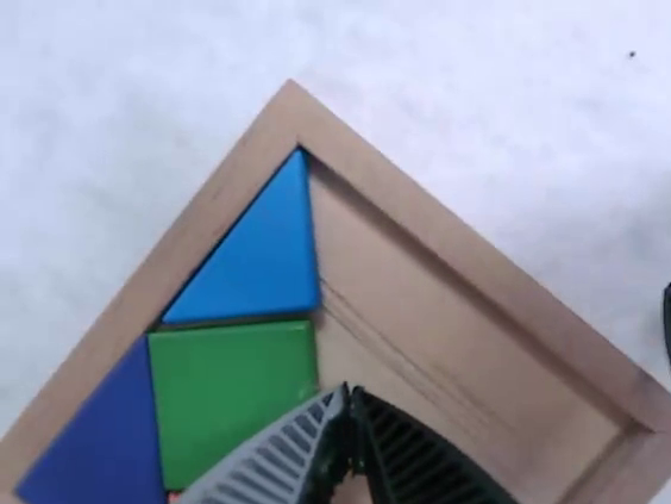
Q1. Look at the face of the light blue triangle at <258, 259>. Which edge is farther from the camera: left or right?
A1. Left.

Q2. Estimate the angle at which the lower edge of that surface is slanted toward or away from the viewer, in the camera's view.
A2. 1° toward.

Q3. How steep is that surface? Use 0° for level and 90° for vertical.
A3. 4°.

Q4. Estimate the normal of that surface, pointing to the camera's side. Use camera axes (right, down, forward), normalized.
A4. [-0.15, -0.04, -0.99]

